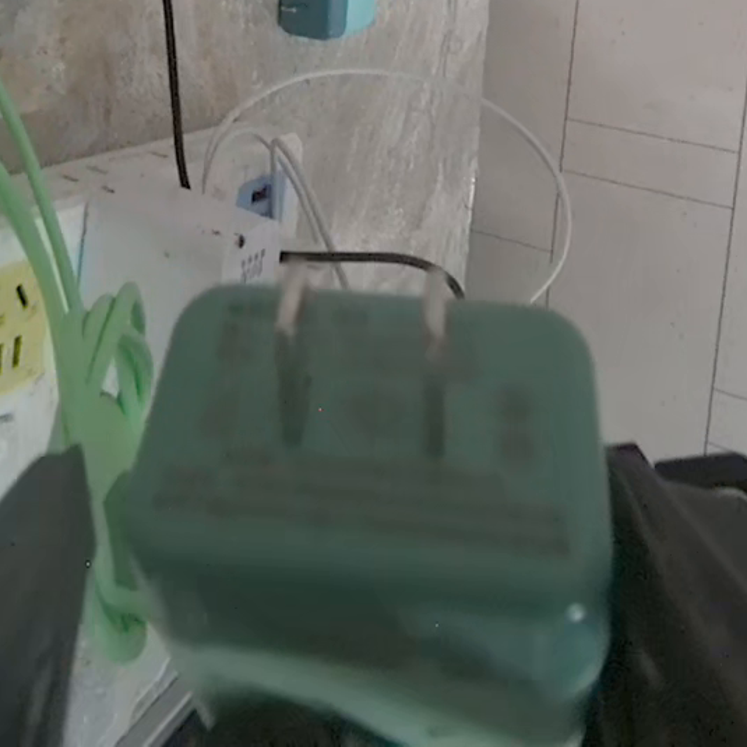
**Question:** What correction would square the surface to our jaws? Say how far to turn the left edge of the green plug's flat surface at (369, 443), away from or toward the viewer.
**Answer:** turn it 3 degrees toward the viewer

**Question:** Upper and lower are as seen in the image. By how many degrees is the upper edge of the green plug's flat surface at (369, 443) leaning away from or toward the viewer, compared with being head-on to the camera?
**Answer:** 23 degrees away

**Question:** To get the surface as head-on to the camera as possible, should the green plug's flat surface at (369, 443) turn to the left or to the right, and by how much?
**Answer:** turn it 1 degree right

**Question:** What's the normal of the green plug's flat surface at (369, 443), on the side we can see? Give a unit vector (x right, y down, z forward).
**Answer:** [-0.01, -0.45, -0.90]

